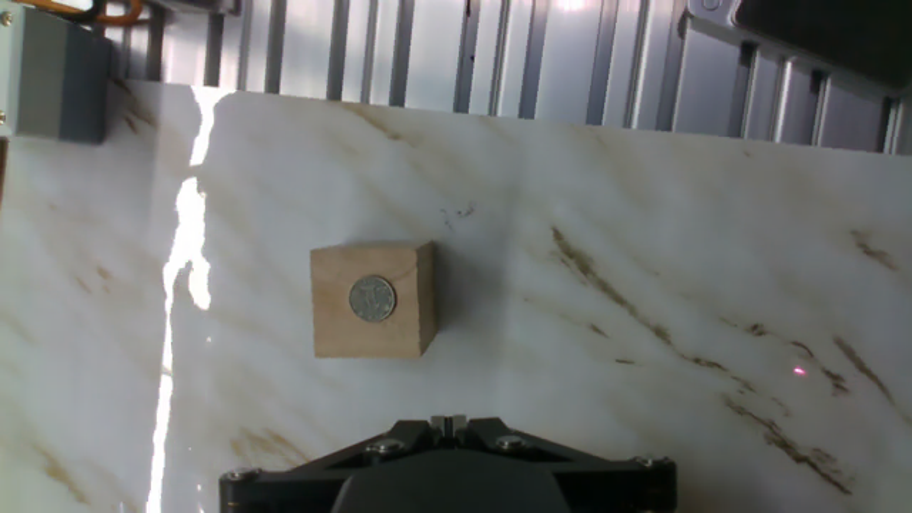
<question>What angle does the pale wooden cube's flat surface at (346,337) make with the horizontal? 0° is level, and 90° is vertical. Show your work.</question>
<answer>Normal (right, down, forward): [-0.13, 0.08, -0.99]
Up: [-0.13, 0.08, -0.99]
Result: 0°</answer>
